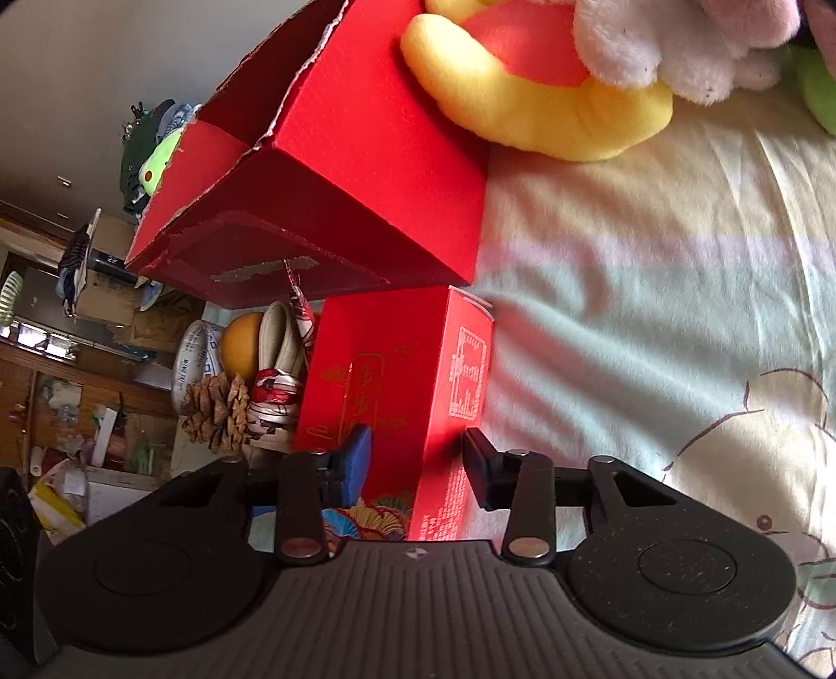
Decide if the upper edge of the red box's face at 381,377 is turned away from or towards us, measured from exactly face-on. away
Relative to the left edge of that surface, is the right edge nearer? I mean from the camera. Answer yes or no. yes
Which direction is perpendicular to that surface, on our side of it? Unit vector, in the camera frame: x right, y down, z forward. (-0.55, -0.23, -0.80)
